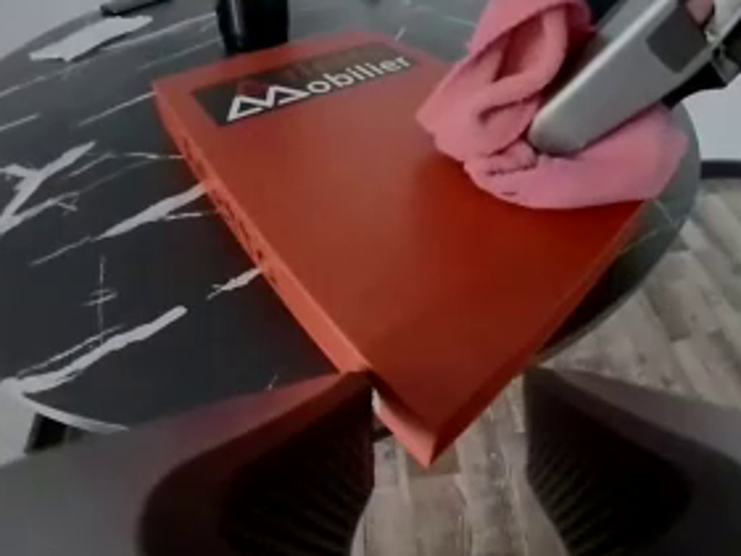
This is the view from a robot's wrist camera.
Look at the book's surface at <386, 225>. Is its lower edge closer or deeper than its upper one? closer
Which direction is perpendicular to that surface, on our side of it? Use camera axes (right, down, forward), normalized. x=-0.02, y=-0.60, z=-0.80
